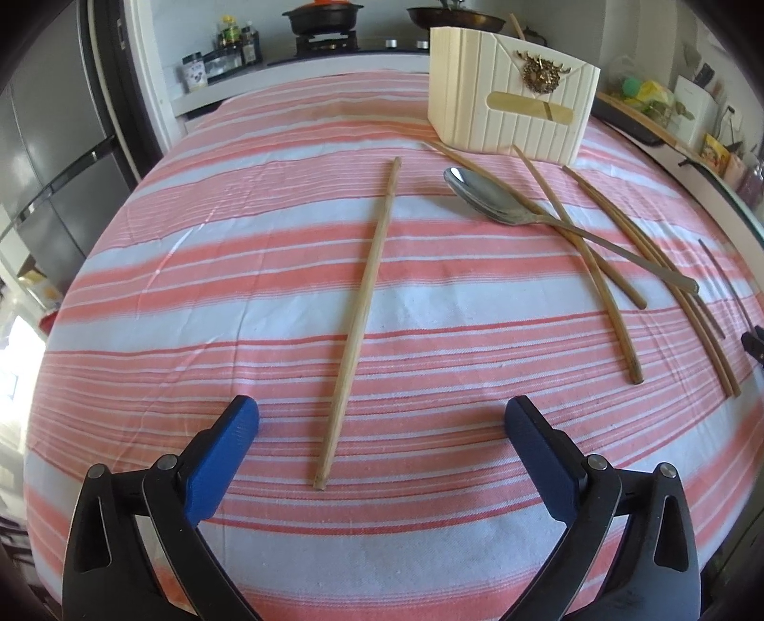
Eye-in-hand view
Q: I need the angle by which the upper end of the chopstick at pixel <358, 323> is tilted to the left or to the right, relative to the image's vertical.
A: to the right by 13 degrees
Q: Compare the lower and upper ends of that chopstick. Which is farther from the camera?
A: the upper end
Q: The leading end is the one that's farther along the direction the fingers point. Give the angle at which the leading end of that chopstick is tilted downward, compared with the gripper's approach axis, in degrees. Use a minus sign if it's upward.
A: -40
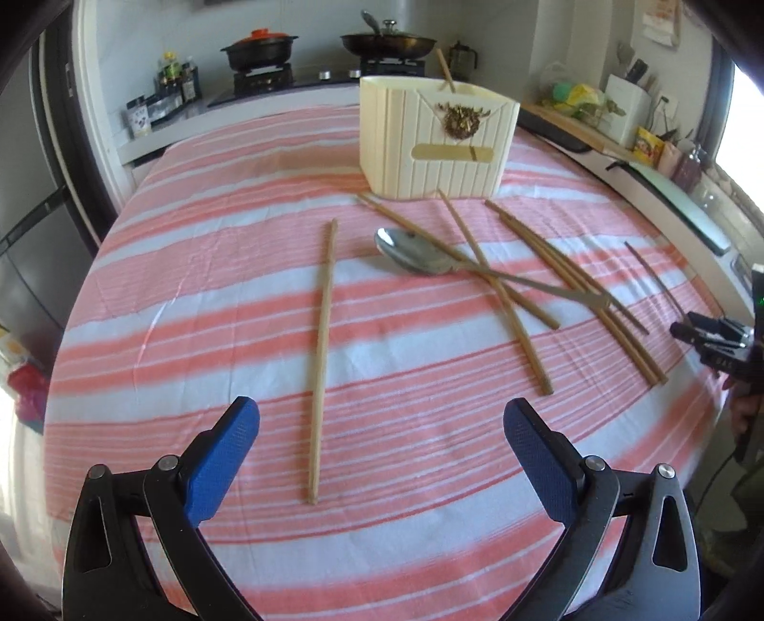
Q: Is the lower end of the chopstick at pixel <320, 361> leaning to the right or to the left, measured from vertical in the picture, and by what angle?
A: to the left by 4 degrees
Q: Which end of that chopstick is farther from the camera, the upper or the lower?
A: the upper end
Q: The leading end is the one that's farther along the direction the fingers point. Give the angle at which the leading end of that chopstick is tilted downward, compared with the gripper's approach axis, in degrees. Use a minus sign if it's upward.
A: -37
